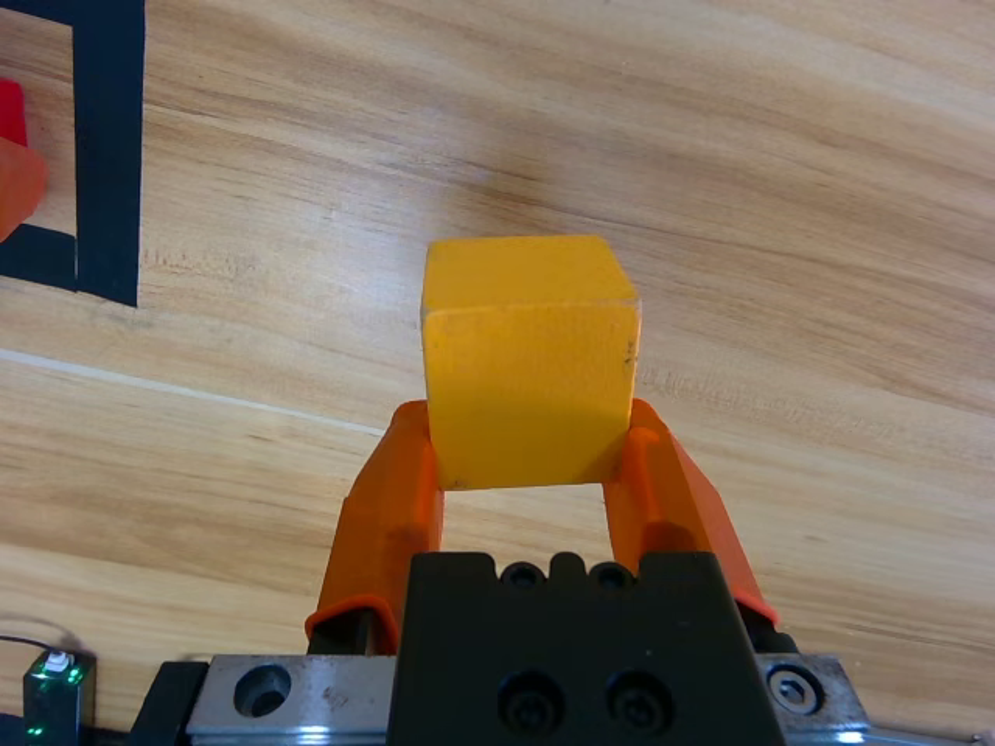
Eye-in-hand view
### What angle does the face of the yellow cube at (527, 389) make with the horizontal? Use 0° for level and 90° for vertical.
6 deg

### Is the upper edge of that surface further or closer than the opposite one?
closer

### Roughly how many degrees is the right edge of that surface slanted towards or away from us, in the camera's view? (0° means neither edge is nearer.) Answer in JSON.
{"direction": "away", "degrees": 6}

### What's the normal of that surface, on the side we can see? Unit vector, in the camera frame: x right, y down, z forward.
x=0.05, y=0.51, z=-0.86

